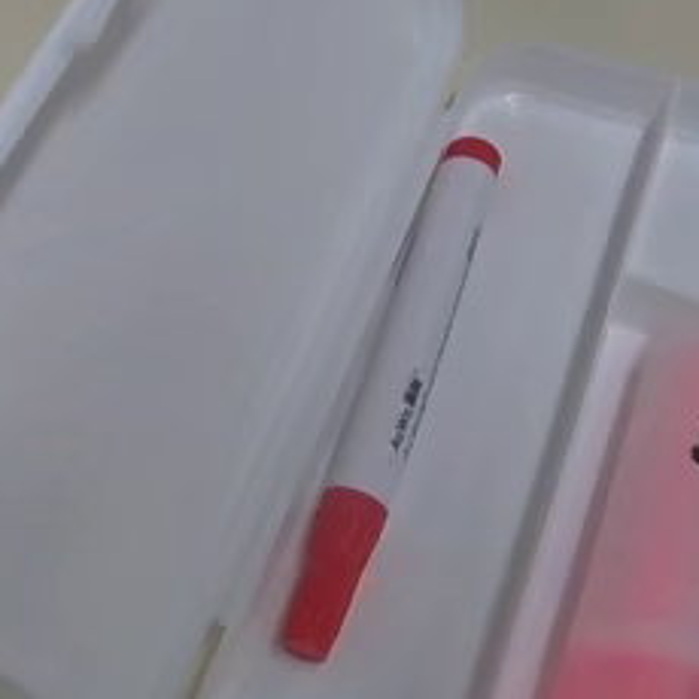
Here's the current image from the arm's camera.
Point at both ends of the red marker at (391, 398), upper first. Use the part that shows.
(478, 137) and (304, 658)
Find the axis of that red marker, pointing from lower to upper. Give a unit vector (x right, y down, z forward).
(0.29, -0.82, 0.49)
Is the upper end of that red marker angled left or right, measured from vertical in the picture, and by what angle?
Right by 18°
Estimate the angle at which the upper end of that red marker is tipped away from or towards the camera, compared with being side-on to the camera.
Away from the camera by 29°
